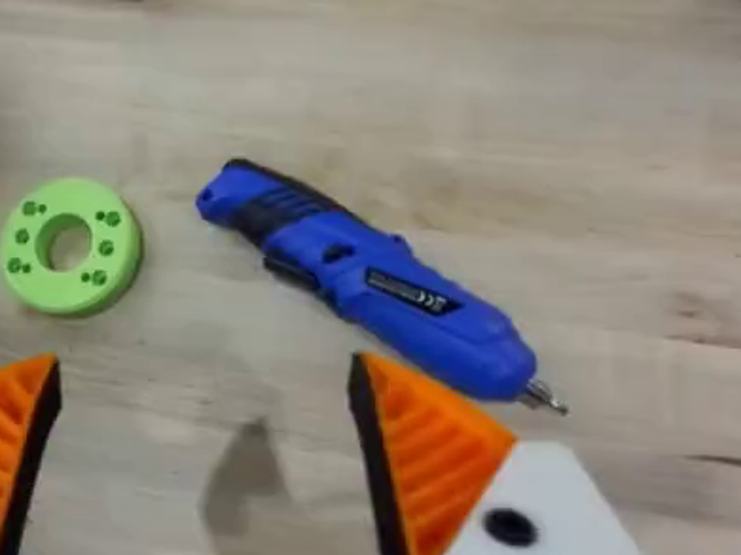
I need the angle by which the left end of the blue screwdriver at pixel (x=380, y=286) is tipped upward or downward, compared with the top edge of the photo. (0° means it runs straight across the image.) 35 degrees upward
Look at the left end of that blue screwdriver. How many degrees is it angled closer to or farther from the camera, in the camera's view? 10 degrees farther from the camera
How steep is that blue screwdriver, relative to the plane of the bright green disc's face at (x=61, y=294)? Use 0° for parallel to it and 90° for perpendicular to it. 2 degrees
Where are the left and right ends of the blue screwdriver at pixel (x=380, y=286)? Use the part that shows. (x=214, y=171) and (x=564, y=413)
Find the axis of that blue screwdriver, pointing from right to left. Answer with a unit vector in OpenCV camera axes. (-0.80, -0.57, 0.18)
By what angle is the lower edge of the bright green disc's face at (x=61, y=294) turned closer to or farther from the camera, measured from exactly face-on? 16 degrees closer to the camera
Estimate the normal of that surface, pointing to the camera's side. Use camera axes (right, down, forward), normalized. (0.03, -0.28, -0.96)
